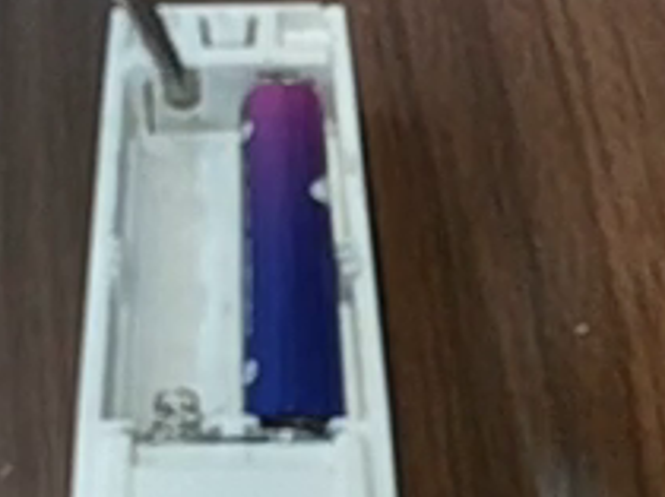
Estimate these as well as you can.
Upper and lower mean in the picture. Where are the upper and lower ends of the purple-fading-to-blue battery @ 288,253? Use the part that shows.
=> 276,82 and 299,423
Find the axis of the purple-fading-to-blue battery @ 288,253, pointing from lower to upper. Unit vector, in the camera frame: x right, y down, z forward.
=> x=-0.08, y=-0.82, z=0.57
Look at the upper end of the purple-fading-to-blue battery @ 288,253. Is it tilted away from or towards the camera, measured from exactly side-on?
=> away
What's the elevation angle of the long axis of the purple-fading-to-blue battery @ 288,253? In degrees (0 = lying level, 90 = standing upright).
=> 10 degrees
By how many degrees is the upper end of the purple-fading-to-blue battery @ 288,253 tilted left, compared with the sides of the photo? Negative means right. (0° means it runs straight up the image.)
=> 4
